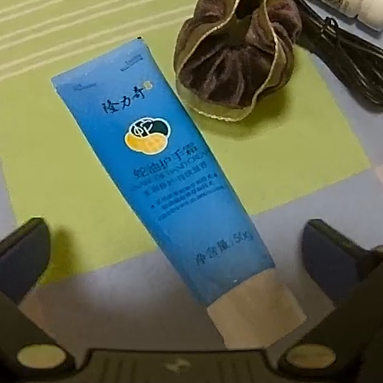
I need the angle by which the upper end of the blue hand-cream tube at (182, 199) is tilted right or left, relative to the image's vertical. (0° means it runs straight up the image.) 31 degrees left.
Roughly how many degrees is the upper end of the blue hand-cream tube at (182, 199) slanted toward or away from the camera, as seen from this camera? 29 degrees away.
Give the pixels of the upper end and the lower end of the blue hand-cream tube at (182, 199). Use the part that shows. (95, 52) and (273, 342)
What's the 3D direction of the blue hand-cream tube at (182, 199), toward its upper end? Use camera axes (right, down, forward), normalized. (-0.48, -0.77, 0.43)
